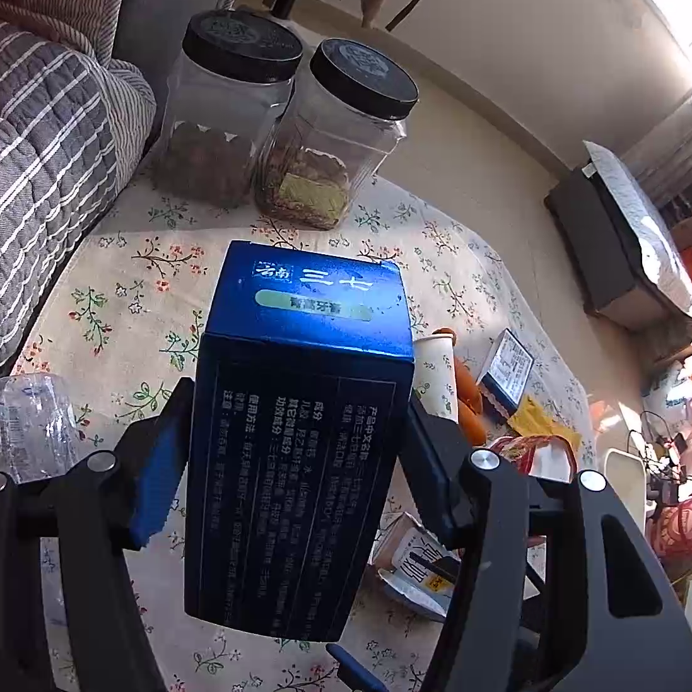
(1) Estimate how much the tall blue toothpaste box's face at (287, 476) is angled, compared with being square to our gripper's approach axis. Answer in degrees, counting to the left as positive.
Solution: 0
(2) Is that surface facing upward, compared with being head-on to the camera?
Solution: no
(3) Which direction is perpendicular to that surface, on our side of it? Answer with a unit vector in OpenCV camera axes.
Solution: x=0.15, y=0.16, z=-0.98
